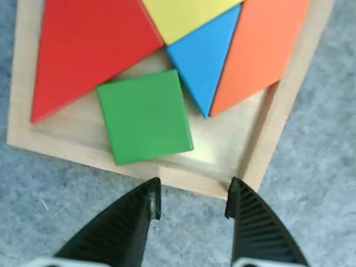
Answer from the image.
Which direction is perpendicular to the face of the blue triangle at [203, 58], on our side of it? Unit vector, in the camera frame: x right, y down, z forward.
(0.01, 0.27, -0.96)
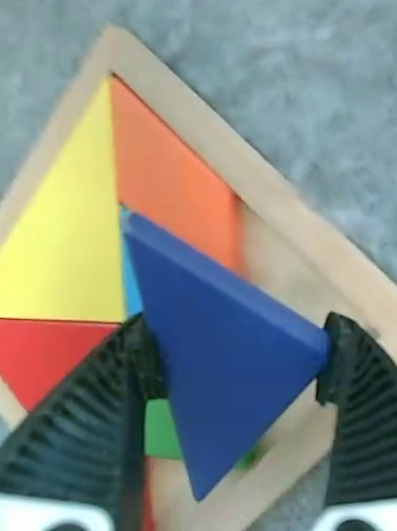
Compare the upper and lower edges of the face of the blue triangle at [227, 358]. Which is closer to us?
The upper edge
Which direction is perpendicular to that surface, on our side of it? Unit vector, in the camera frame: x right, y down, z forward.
(-0.31, 0.50, -0.81)
